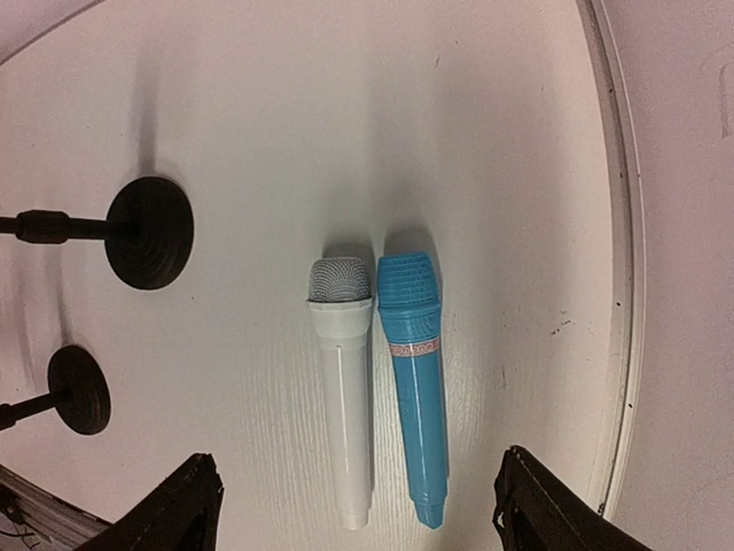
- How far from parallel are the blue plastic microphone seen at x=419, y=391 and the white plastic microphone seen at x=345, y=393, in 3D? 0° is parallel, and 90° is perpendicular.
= 5°.
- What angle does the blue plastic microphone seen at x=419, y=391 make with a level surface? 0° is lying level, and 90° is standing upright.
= 5°.
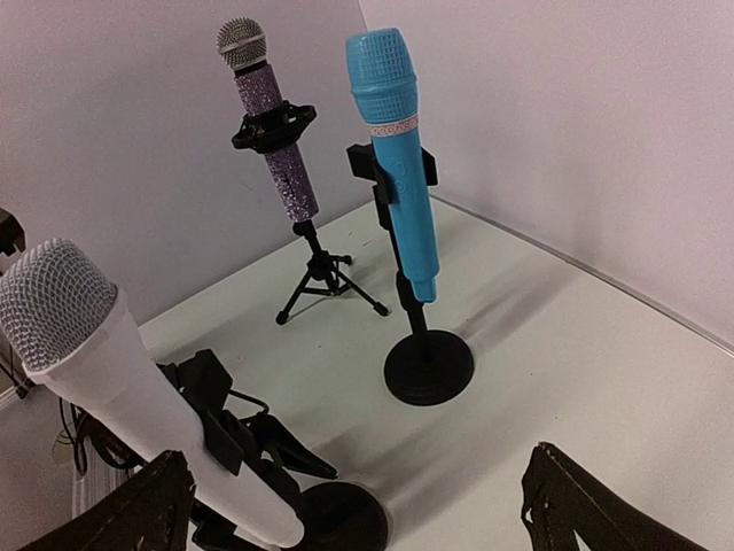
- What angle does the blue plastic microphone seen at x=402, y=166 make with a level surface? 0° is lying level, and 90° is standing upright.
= 86°.
